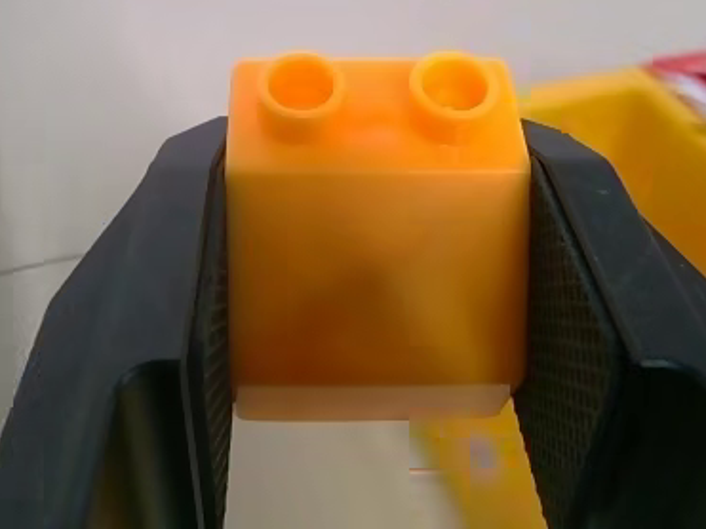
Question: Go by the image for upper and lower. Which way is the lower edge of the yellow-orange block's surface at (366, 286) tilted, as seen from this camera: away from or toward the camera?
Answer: Away from the camera

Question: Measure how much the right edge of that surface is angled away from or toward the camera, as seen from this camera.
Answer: 4° away from the camera

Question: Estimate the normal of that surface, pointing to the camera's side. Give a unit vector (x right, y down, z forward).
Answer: (0.05, 0.37, -0.93)

